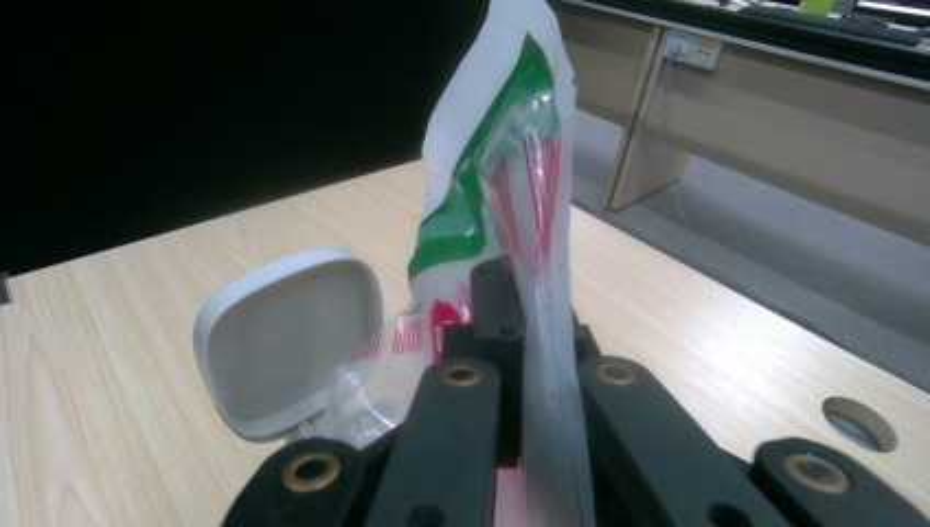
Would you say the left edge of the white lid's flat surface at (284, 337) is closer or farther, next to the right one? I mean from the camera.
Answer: Closer.
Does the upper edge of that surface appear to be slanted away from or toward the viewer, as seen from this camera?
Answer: Toward.
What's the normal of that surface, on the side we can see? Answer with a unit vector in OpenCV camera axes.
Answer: (0.68, 0.50, -0.53)
